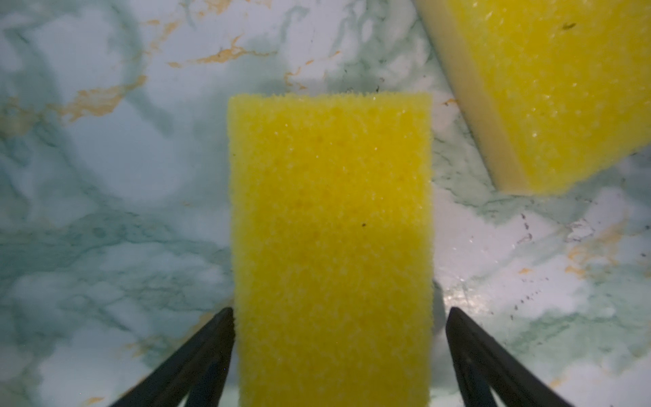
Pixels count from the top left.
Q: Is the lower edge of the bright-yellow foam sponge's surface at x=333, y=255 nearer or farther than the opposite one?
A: Farther.
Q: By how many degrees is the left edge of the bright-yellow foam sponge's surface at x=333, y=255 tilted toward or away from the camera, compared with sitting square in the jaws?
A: Toward by 1 degree.
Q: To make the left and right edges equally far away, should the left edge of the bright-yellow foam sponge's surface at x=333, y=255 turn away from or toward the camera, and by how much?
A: 0 degrees.
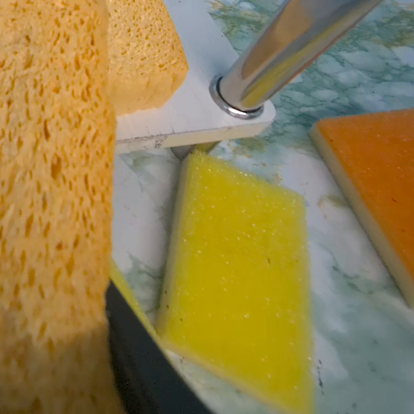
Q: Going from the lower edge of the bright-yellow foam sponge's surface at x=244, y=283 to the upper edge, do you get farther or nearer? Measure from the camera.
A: Farther.
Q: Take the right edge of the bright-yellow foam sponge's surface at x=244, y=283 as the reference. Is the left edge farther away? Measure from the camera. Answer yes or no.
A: No.
